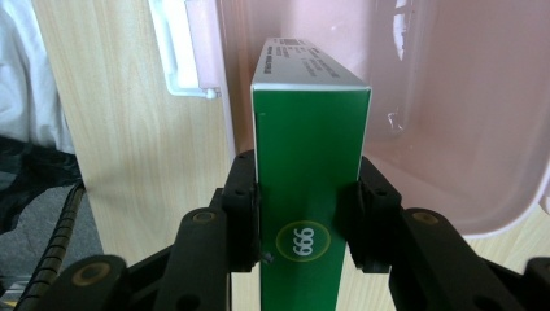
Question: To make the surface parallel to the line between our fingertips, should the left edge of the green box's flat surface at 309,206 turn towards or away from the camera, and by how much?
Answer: 0°

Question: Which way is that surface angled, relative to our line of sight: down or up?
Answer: down

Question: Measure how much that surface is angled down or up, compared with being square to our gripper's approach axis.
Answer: down by 4°

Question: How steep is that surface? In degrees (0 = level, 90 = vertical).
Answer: 5°

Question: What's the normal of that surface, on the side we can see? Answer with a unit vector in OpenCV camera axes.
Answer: [0.01, 0.36, -0.93]

